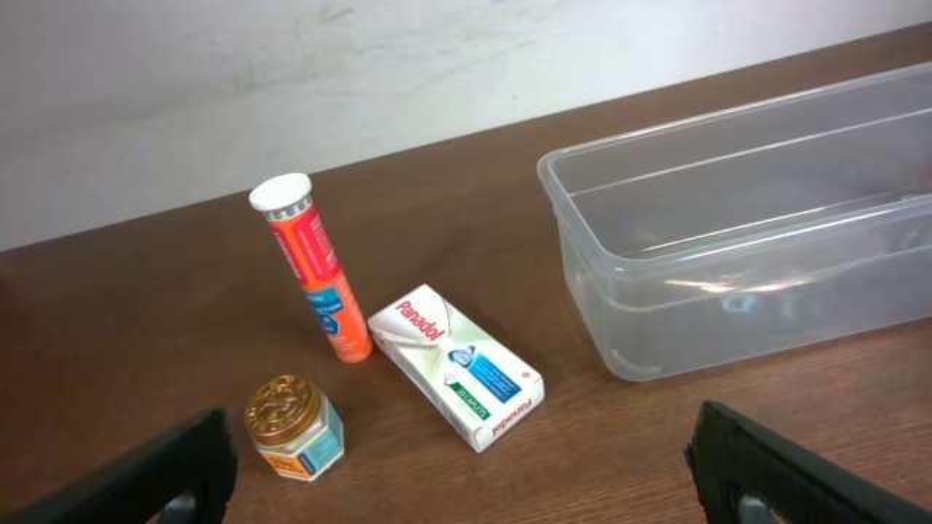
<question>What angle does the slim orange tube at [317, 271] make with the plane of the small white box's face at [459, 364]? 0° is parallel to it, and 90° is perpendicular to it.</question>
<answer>89 deg.</answer>
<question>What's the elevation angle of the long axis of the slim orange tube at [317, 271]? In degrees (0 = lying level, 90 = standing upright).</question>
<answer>87 deg.</answer>
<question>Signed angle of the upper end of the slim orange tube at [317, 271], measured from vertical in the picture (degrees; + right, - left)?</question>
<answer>-25</answer>
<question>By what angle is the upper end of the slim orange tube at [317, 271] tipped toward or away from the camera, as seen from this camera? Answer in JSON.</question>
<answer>{"direction": "toward", "degrees": 37}</answer>
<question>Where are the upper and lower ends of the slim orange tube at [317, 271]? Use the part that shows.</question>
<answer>[273, 177] and [360, 361]</answer>
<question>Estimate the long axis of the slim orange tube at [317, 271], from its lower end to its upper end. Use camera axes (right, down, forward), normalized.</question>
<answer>x=-0.15, y=-0.75, z=-0.64</answer>
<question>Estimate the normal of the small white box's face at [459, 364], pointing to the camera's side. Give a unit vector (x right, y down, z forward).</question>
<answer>x=-0.16, y=-0.76, z=-0.63</answer>
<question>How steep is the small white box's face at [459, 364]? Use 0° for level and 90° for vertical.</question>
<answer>2 deg.</answer>
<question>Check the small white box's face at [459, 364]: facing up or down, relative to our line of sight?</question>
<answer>Up.</answer>
